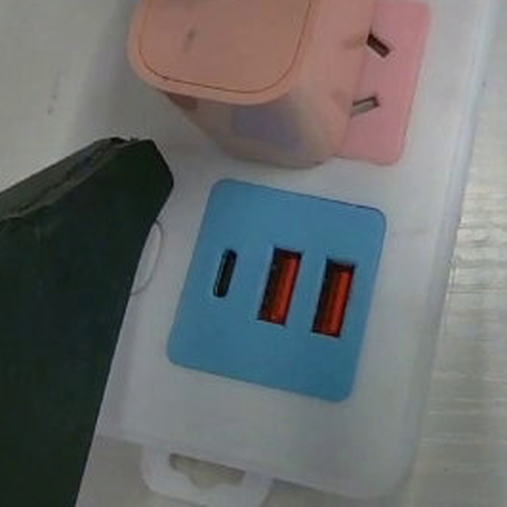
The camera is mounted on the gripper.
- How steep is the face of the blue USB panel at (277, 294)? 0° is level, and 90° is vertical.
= 7 deg
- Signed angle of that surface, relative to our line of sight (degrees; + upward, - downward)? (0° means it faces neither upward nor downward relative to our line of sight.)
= 1
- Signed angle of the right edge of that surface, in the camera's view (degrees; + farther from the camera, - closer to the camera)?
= -14
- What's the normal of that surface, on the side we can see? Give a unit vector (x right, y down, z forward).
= (-0.26, -0.06, -0.96)
